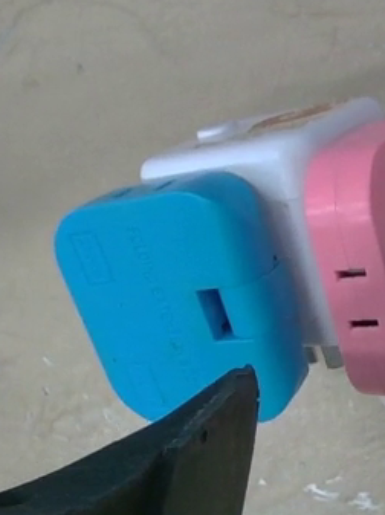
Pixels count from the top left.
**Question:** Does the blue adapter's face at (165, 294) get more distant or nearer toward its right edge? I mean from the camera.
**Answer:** Nearer

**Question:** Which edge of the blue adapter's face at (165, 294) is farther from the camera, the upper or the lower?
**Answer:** Lower

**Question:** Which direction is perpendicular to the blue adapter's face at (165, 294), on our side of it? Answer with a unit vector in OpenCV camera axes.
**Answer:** [-0.49, 0.38, -0.78]

